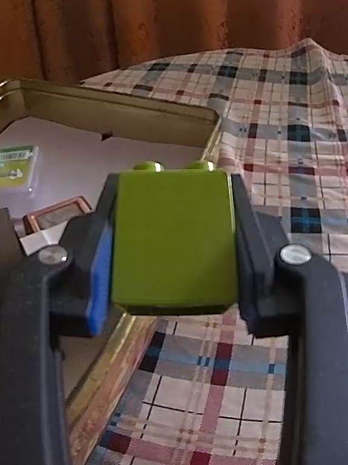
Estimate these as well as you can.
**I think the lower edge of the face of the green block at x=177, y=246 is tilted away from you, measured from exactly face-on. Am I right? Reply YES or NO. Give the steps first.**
Normal (right, down, forward): [-0.05, -0.33, -0.94]
Result: NO

